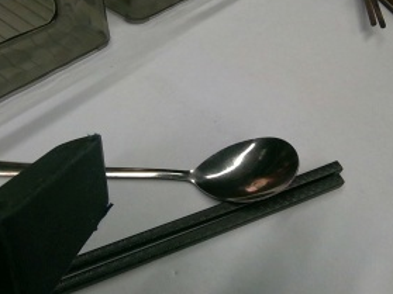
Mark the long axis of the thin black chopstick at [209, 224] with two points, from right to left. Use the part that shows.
[344, 174] and [53, 281]
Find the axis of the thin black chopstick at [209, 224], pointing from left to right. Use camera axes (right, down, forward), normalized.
(0.94, -0.25, 0.23)
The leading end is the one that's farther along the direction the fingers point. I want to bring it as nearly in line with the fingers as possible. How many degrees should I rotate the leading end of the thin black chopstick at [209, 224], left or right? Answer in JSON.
{"turn": "left", "degrees": 66}
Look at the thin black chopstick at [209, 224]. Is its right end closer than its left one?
no
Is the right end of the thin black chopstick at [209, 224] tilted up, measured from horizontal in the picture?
yes
